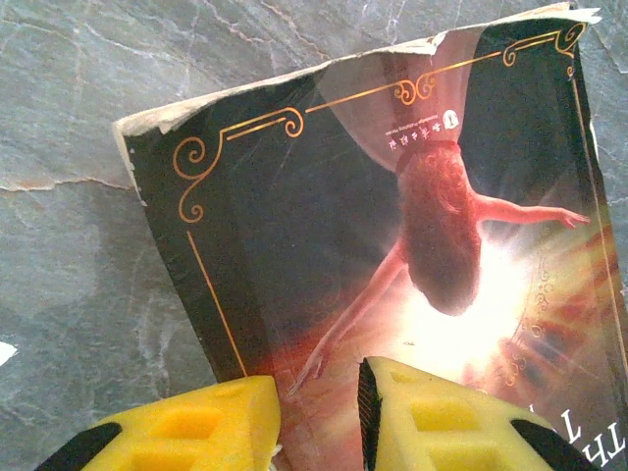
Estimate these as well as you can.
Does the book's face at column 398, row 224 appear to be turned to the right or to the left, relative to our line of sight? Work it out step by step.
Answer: Normal (right, down, forward): (0.39, 0.08, -0.92)
Result: Right
